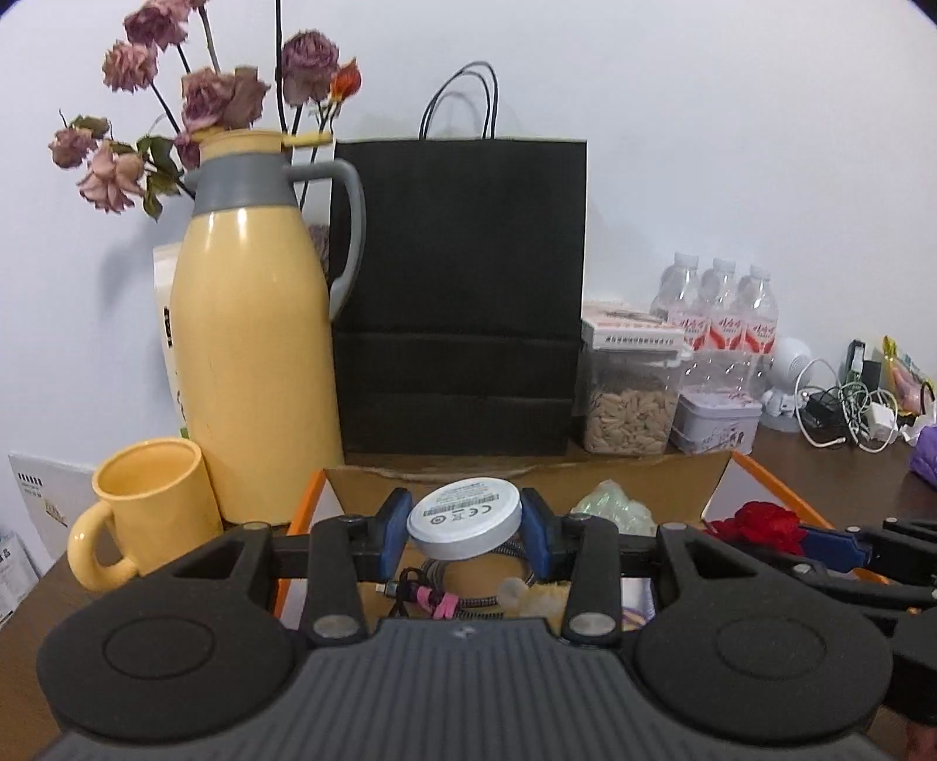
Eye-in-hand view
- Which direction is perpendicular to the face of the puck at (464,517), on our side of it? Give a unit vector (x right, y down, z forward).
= x=-0.22, y=-0.92, z=-0.31
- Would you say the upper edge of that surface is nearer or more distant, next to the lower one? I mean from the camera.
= More distant.
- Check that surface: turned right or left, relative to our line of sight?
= Left.
